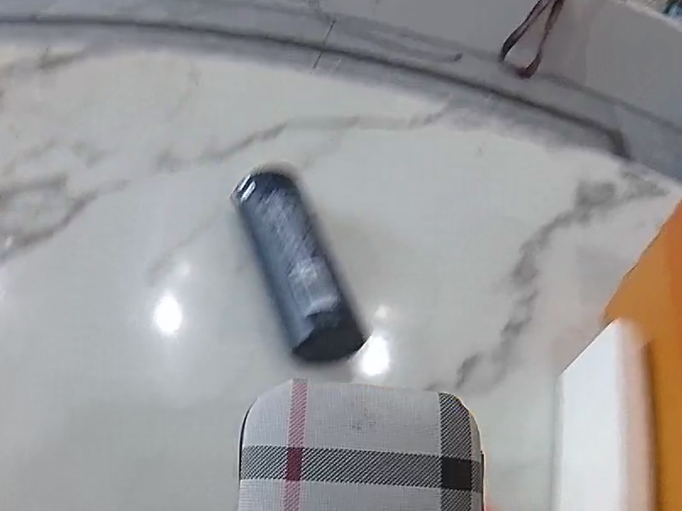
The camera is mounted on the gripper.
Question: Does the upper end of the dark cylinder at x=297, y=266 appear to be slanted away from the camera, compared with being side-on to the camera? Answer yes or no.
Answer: yes

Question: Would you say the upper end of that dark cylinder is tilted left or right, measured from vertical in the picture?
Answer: left

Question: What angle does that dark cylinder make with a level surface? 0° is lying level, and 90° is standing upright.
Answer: 0 degrees

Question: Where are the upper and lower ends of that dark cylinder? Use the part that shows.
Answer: x=260, y=168 and x=334, y=364

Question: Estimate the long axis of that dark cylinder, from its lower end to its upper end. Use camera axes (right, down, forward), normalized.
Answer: [-0.31, -0.70, 0.64]

